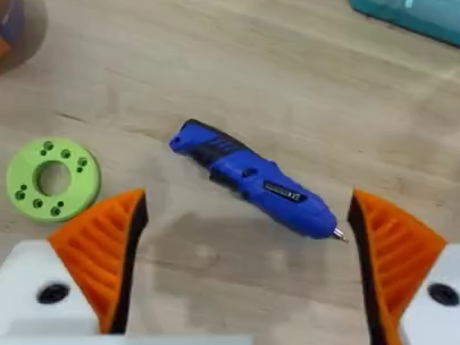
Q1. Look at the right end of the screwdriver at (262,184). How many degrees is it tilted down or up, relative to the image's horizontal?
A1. 35° down.

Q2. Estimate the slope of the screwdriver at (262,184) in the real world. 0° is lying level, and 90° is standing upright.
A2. 6°.

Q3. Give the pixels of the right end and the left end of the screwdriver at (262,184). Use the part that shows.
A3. (346,242) and (179,127)

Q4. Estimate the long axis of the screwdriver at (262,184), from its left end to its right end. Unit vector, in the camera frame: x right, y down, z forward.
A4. x=0.82, y=0.57, z=-0.10

